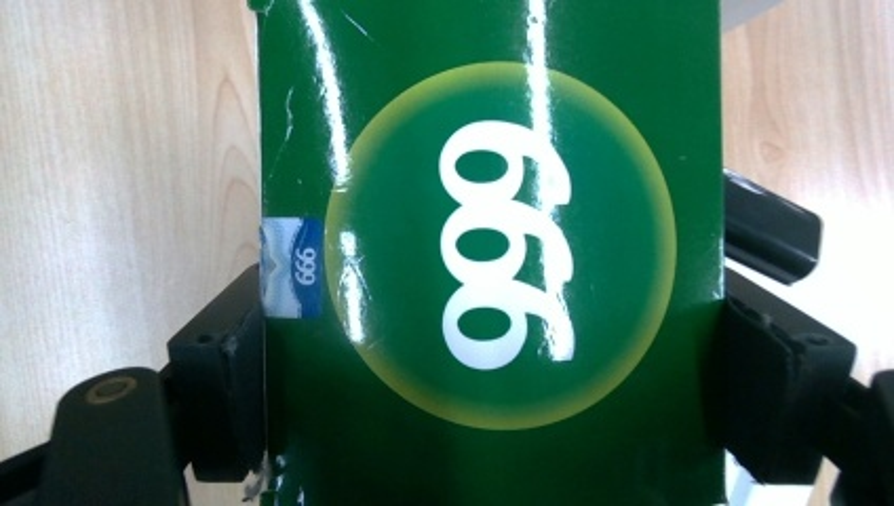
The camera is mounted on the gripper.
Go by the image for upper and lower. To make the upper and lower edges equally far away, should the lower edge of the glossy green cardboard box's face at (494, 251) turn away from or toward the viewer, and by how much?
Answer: Turn it toward the viewer by 2 degrees
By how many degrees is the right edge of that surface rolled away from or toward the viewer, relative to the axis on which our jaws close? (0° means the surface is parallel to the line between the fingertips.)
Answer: Away by 1 degree
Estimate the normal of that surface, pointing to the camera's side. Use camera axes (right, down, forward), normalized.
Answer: [0.02, 0.04, -1.00]
